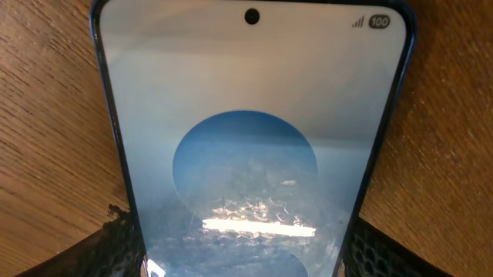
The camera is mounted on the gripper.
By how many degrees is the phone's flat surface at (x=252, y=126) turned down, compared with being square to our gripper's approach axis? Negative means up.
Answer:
1
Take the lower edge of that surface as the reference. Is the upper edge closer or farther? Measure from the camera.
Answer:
Closer.
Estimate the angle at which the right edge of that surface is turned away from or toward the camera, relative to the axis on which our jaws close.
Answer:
Toward by 2°.
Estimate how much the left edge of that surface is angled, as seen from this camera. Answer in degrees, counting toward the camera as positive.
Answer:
-1
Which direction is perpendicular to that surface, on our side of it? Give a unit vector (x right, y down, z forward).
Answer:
[-0.04, 0.46, -0.89]
